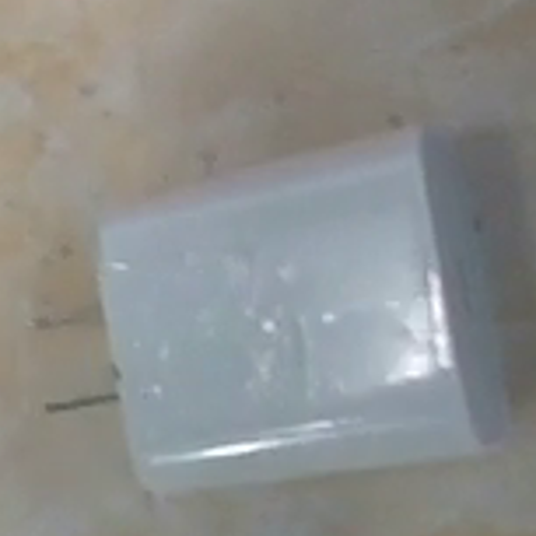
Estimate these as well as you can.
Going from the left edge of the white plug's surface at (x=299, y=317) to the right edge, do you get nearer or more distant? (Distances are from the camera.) nearer
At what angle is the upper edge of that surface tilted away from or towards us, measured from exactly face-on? 1° away
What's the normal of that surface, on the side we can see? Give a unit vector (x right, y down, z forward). (-0.29, -0.04, -0.96)
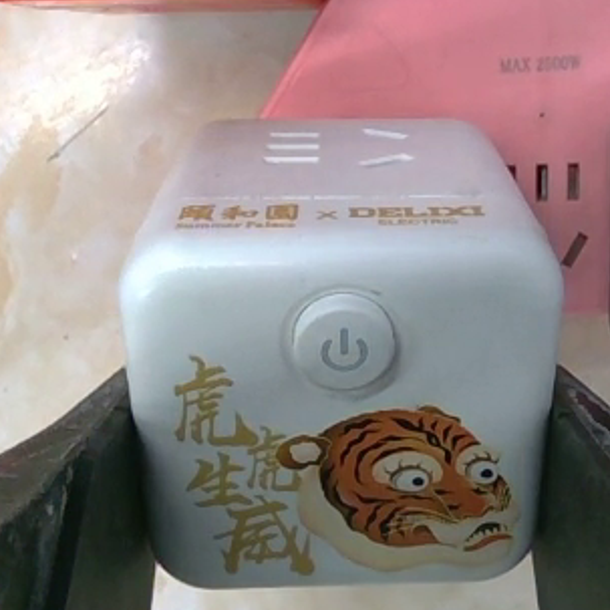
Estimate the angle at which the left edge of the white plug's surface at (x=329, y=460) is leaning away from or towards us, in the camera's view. 2° away
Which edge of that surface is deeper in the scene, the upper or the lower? lower
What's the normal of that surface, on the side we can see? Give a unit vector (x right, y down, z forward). (-0.05, 0.35, -0.93)
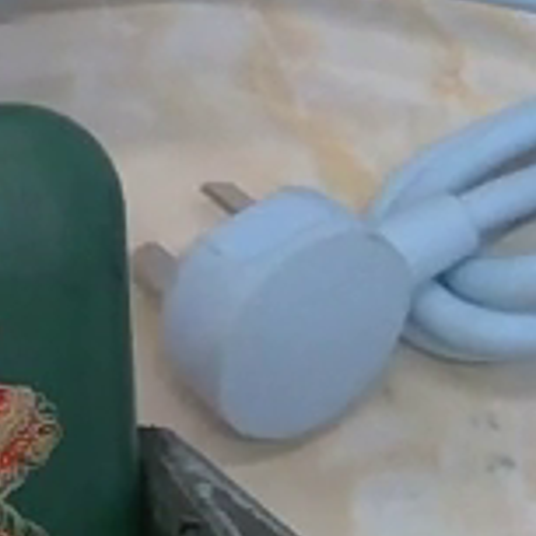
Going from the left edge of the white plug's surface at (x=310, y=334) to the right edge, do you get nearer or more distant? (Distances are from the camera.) more distant
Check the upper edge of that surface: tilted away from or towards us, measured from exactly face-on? towards
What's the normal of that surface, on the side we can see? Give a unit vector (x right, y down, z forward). (0.53, 0.41, -0.74)
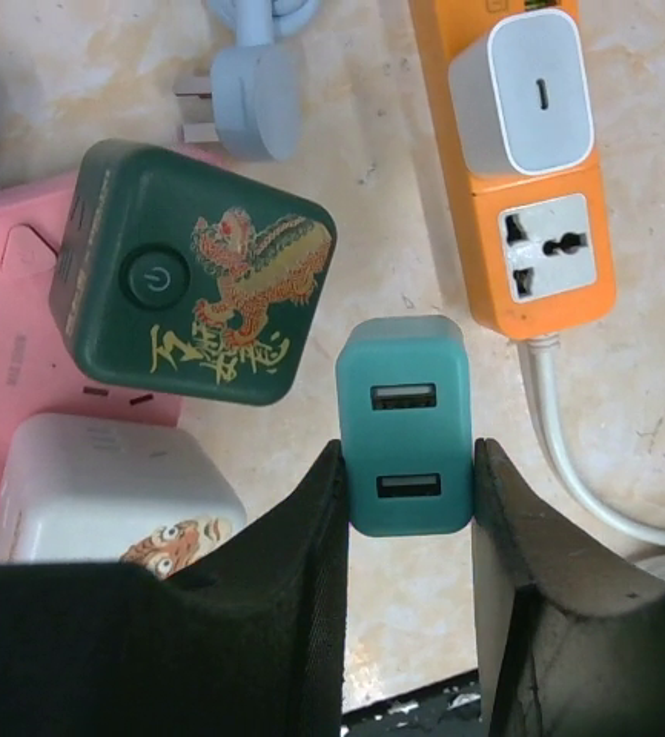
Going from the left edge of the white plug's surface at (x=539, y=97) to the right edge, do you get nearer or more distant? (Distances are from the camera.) more distant
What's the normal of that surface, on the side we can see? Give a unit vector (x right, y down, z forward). (0.11, 0.22, -0.97)
